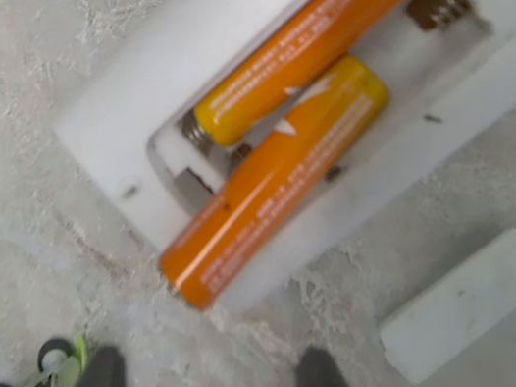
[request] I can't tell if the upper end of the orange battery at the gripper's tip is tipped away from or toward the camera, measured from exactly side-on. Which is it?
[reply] toward
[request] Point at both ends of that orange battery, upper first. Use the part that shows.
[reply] (369, 69) and (179, 291)
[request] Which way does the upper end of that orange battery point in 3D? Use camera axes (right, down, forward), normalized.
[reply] (0.67, -0.71, -0.23)
